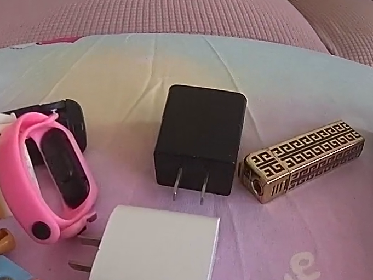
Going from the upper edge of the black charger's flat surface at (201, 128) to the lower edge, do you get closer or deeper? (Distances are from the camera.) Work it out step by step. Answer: Normal (right, down, forward): (-0.01, -0.68, -0.73)
Result: closer
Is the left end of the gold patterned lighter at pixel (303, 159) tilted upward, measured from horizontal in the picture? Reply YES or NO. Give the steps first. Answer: Ends: left (244, 186); right (361, 133)
Result: NO
